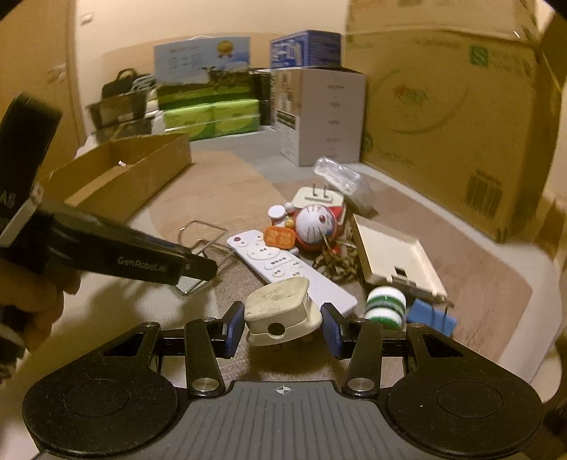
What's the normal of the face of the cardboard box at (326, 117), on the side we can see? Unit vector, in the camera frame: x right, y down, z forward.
x=0.33, y=0.51, z=-0.80
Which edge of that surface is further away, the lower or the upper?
lower
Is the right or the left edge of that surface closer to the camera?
left
